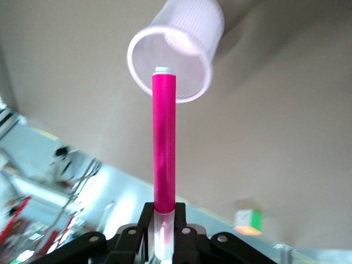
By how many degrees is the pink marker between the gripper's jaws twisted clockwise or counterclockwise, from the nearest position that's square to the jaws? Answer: CW by 1°
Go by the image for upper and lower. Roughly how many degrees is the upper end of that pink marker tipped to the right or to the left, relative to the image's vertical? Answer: 0°
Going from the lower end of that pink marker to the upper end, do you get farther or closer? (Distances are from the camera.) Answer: Closer
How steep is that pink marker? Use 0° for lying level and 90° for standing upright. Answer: 43°
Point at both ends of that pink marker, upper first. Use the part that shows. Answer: x=163, y=67 and x=164, y=259
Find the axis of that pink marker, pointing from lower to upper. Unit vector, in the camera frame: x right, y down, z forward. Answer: (0.00, -0.99, -0.17)
